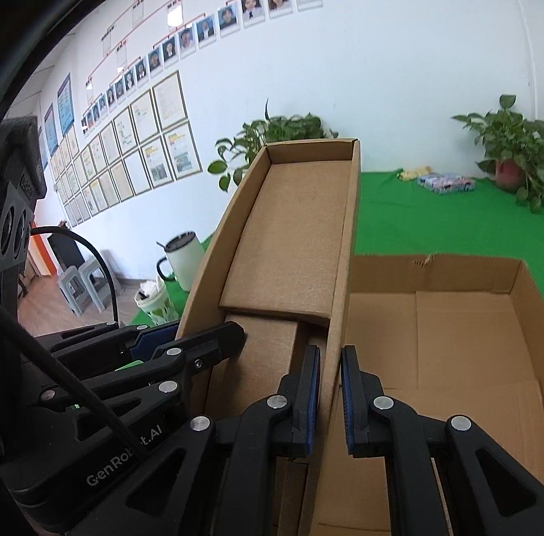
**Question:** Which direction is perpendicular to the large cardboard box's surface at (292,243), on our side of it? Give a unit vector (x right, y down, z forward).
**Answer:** (-0.31, -0.52, -0.80)

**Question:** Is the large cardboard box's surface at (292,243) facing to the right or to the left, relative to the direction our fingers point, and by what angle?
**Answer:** 9° to the left

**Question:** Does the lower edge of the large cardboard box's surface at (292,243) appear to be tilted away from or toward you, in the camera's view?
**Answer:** toward me

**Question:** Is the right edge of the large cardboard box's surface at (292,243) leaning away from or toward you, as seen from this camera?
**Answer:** toward me

